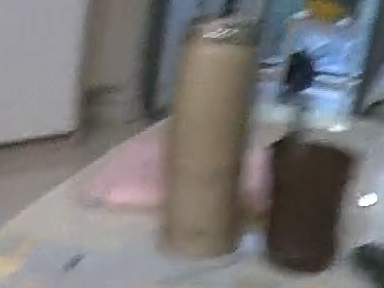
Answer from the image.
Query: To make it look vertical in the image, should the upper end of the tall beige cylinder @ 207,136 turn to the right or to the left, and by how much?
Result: Turn it to the left by 6 degrees
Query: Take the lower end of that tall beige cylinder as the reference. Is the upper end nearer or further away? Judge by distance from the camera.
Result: Nearer
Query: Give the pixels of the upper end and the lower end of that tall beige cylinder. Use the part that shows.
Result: 224,17 and 200,257
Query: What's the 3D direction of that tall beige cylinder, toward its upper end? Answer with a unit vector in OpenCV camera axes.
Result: (0.05, -0.95, -0.30)
